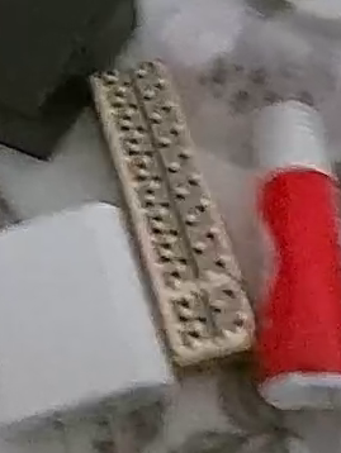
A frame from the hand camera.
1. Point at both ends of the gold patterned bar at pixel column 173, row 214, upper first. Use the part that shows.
column 126, row 67 and column 219, row 362
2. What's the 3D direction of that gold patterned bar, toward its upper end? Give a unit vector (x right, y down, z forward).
x=-0.27, y=-0.87, z=0.41
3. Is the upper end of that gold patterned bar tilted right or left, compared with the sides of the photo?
left
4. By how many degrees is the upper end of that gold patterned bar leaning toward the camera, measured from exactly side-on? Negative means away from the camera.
-26
